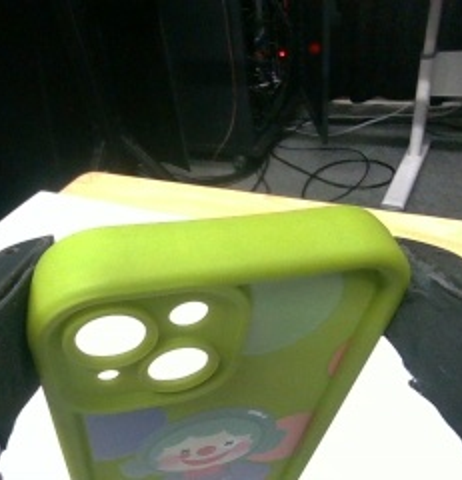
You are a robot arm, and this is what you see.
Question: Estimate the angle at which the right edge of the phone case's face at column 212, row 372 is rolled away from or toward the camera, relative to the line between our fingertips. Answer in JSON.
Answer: {"direction": "away", "degrees": 10}

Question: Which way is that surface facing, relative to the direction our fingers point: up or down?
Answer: down

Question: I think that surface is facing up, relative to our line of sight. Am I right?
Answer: nope

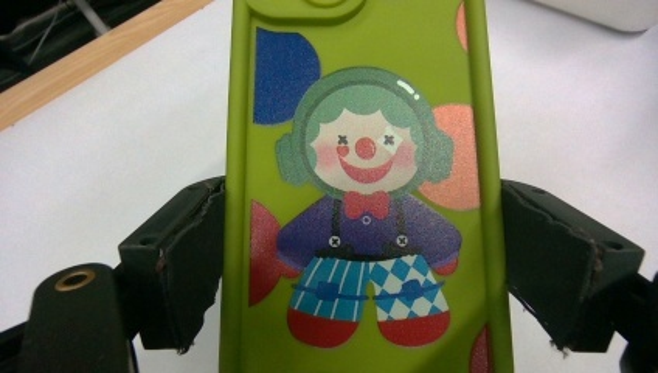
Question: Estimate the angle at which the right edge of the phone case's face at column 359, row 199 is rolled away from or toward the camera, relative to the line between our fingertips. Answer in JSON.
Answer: {"direction": "away", "degrees": 1}

